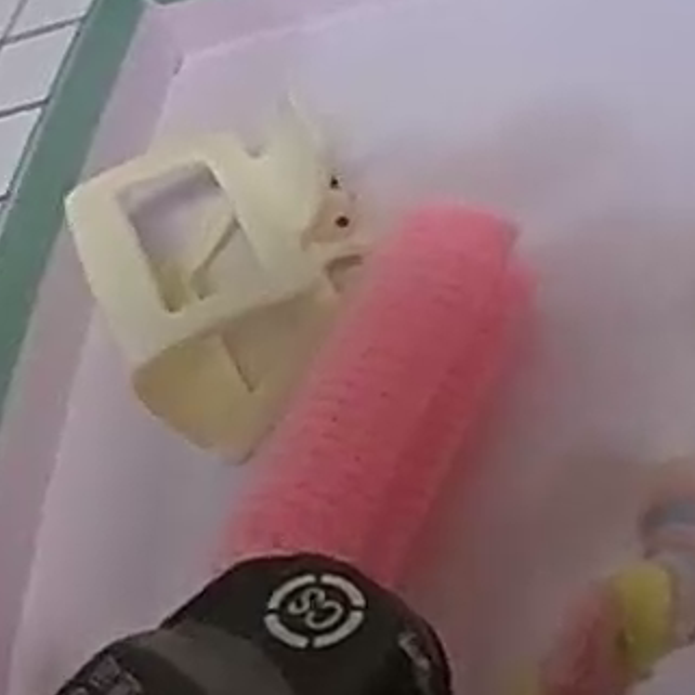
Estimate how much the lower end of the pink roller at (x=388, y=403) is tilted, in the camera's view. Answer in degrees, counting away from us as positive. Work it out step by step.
Ends: lower (x=287, y=595); upper (x=497, y=216)
Axis, upper to lower (right, down, forward): x=-0.48, y=0.81, z=-0.33
Result: -19
